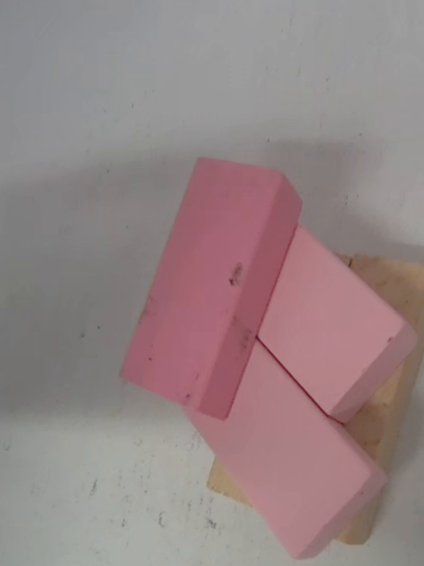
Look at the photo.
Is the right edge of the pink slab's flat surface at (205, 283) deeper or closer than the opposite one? closer
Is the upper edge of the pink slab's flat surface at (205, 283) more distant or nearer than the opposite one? more distant
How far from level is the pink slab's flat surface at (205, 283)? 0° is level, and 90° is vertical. 1°
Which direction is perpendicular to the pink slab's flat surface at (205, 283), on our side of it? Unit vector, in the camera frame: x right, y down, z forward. x=-0.51, y=-0.36, z=-0.78
